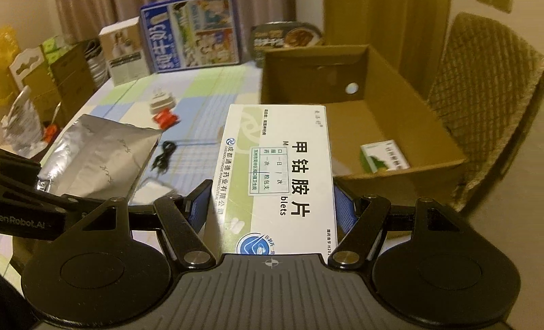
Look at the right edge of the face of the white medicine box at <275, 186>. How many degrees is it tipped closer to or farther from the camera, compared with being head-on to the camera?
closer by 1 degree
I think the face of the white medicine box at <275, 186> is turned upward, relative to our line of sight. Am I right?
yes
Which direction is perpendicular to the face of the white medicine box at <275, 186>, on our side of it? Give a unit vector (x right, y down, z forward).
[-0.02, -0.51, -0.86]
